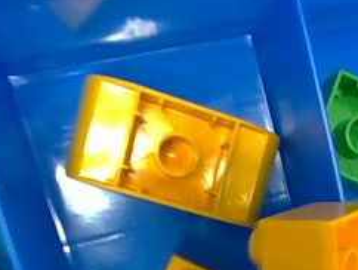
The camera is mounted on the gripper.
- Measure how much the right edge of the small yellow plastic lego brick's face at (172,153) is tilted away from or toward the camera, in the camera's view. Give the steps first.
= Normal (right, down, forward): [0.05, -0.04, -1.00]
Result: away by 2 degrees
